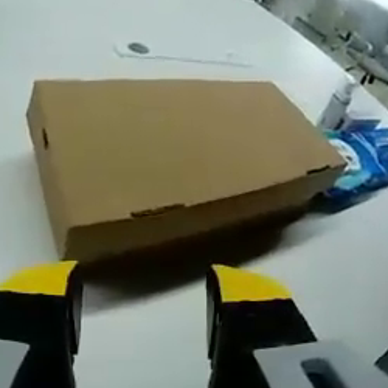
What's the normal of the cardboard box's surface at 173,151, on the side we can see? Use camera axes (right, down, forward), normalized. (0.33, -0.60, -0.73)
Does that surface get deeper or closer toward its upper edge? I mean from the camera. Deeper
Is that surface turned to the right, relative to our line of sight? Yes
